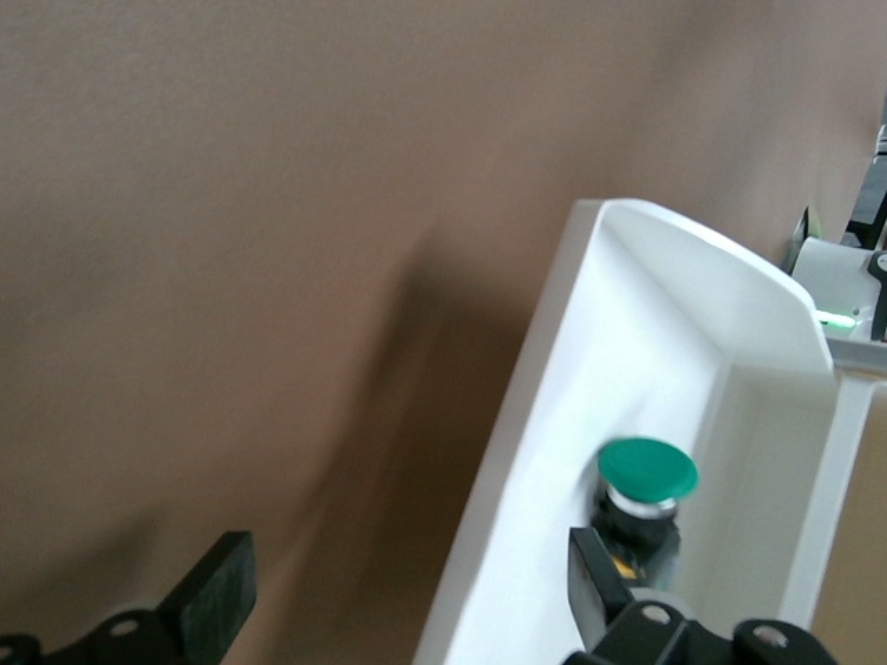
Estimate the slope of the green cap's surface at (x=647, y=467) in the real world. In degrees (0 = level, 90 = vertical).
76°

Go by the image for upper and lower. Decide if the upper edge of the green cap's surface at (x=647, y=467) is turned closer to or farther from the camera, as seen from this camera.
farther

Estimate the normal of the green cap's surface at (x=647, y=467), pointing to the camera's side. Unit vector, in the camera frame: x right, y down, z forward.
(-0.05, -0.76, -0.65)

